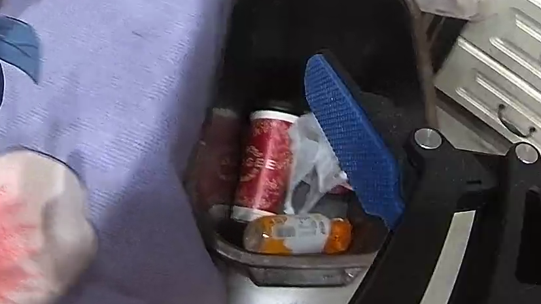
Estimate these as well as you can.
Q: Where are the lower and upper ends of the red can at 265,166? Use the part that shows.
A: 254,223 and 275,109
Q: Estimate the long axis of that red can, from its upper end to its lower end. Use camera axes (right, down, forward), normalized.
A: [-0.13, 0.99, -0.11]
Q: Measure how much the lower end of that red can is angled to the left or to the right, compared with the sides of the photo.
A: To the left by 10°.
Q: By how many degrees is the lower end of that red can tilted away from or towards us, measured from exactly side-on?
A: Towards us by 4°.
